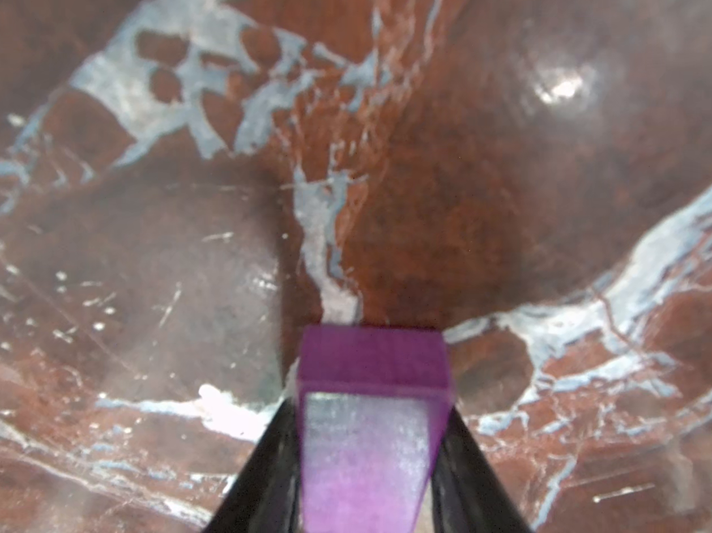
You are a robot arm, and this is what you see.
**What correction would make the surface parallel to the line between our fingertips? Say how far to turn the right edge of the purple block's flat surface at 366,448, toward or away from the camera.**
Turn it away from the camera by 2°.

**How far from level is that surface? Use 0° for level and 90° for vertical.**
2°.

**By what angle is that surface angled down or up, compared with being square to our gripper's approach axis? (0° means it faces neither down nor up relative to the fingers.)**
Down by 3°.

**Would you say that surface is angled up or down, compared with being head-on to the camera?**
Down.

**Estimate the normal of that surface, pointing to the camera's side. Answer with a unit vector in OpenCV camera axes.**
(-0.06, 0.64, -0.76)

